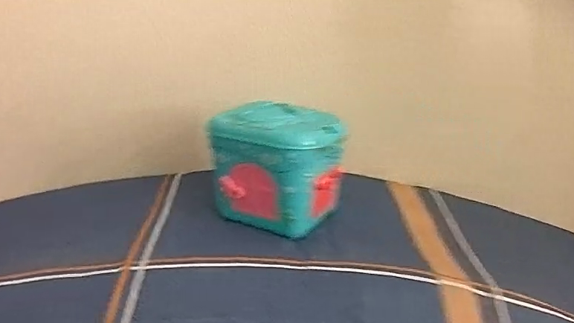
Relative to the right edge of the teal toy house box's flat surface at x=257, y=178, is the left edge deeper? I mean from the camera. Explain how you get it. Normal (right, down, forward): (-0.45, 0.36, -0.82)
Result: yes
